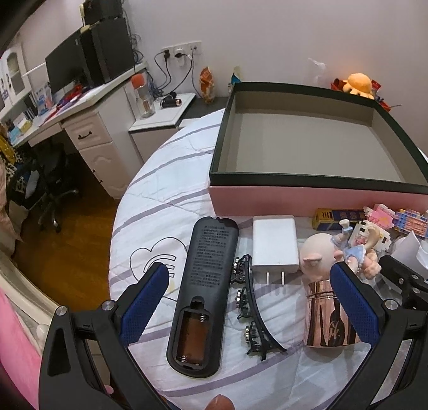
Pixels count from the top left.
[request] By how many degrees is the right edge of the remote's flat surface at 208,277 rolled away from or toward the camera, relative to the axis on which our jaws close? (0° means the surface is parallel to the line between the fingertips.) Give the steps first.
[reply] Normal (right, down, forward): (-0.16, -0.61, -0.78)
Line between the fingertips: (0.99, 0.01, -0.16)
Result: toward by 2 degrees
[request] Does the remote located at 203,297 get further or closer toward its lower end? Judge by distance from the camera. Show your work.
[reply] Ends: lower 191,377; upper 219,216
Axis, upper to lower (right, down, forward): (-0.20, 0.80, -0.56)
Result: closer
